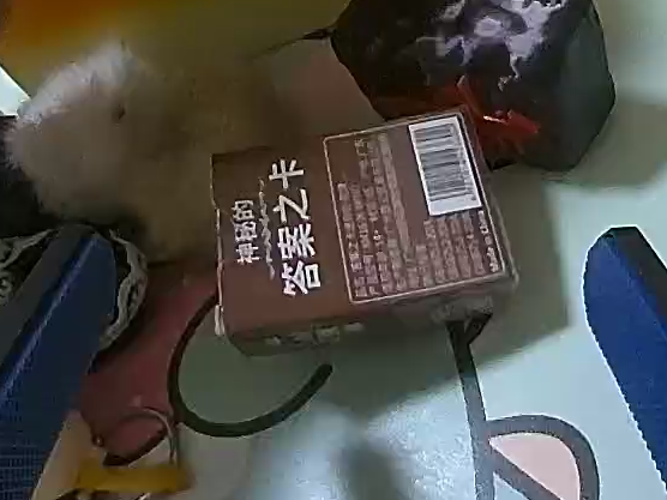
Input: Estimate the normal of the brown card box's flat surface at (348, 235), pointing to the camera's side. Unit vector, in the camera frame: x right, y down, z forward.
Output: (-0.21, -0.37, -0.90)
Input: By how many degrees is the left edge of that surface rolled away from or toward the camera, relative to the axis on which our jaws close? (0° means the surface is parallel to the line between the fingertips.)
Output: 12 degrees away from the camera
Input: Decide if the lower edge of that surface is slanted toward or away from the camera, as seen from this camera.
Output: Toward the camera
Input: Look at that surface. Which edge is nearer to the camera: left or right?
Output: The right edge
